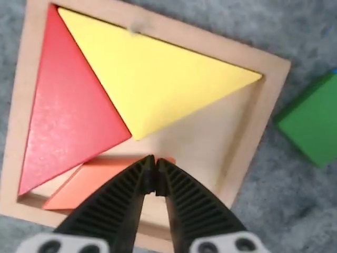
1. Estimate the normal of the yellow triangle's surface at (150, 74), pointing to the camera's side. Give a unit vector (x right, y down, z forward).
x=0.02, y=0.29, z=-0.96
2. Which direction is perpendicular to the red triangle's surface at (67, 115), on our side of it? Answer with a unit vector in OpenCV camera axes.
x=0.00, y=0.27, z=-0.96
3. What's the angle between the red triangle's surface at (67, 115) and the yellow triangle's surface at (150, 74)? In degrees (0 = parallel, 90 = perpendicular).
1 degree
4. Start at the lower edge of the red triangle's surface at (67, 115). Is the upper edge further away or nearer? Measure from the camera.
nearer
